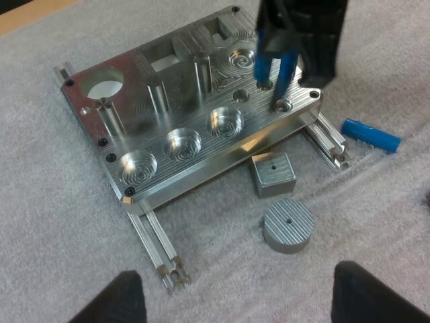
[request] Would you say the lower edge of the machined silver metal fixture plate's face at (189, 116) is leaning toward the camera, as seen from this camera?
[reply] yes
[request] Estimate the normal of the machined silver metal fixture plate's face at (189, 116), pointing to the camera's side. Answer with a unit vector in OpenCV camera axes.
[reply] x=-0.04, y=-0.49, z=-0.87
